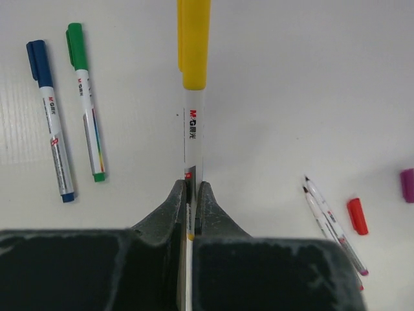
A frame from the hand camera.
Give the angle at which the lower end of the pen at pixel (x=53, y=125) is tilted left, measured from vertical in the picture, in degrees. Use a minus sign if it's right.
-12
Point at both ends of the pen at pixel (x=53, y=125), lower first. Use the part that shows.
(x=69, y=201) and (x=35, y=40)
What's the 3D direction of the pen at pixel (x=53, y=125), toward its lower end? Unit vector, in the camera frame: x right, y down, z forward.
(0.20, 0.98, 0.01)
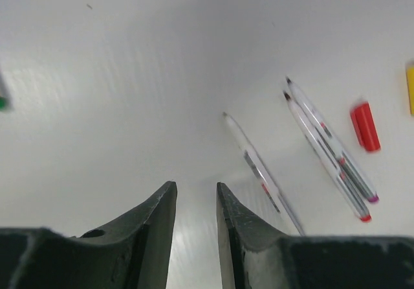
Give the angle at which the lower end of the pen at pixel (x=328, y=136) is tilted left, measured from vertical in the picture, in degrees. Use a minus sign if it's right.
-36
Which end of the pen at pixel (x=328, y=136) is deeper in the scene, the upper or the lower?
the lower end
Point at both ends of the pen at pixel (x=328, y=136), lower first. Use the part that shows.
(x=375, y=202) and (x=286, y=78)
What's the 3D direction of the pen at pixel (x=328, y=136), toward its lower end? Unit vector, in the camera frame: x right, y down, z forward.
(0.64, 0.76, 0.12)
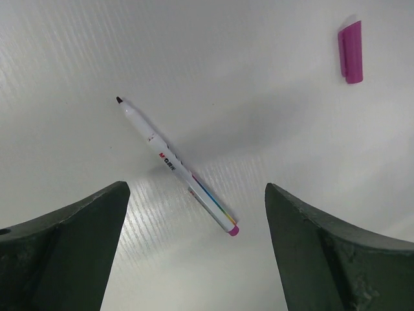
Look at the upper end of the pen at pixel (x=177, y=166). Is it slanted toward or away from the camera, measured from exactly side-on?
toward the camera
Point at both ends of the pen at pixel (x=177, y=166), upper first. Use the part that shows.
(x=117, y=97) and (x=236, y=234)
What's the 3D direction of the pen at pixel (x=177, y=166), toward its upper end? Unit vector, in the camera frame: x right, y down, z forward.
(-0.59, -0.73, -0.34)
